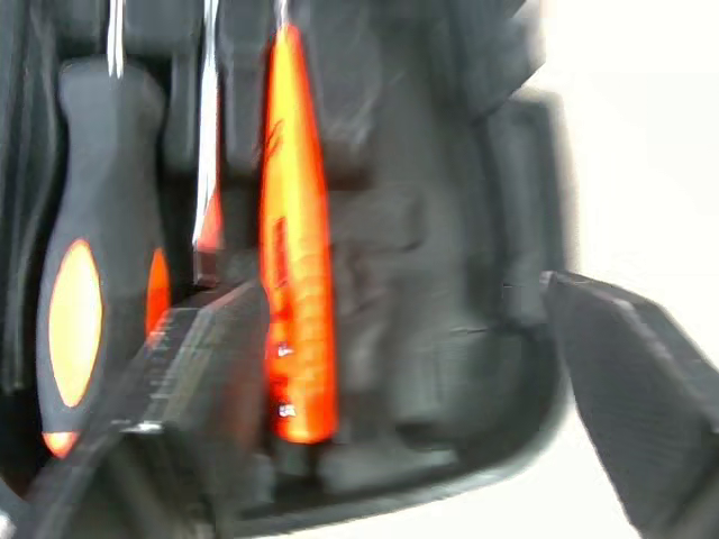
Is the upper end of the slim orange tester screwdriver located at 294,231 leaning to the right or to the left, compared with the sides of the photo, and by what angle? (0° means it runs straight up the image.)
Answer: Left by 3 deg
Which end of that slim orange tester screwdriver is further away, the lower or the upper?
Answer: Upper
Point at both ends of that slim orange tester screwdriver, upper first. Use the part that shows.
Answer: 284,0 and 304,443
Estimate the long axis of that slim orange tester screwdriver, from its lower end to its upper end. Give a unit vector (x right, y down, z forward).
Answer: x=-0.07, y=-0.99, z=0.14
